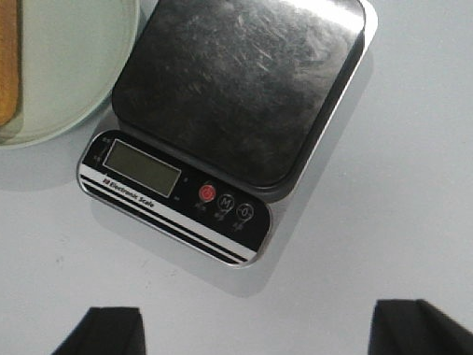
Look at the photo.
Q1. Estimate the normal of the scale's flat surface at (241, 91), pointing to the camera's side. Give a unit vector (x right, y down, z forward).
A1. [-0.14, -0.21, -0.97]

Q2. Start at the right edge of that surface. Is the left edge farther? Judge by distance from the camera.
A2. Yes.

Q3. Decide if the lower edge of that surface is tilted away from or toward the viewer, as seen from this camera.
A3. Toward.

